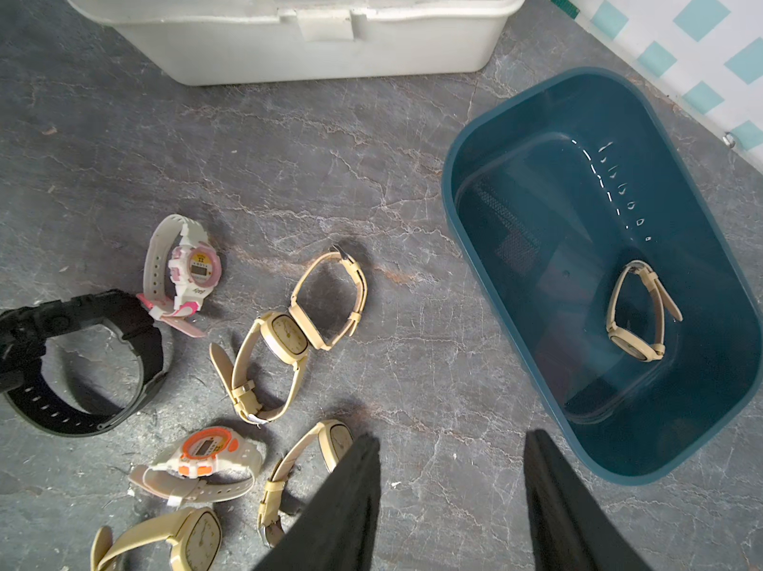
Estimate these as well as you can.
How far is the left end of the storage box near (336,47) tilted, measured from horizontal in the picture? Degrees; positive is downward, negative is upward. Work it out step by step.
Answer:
Ends: left (94,52); right (519,43)
Result: 1
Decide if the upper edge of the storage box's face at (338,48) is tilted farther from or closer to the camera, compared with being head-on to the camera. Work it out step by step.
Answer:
Normal (right, down, forward): x=0.15, y=0.99, z=0.04
Result: closer
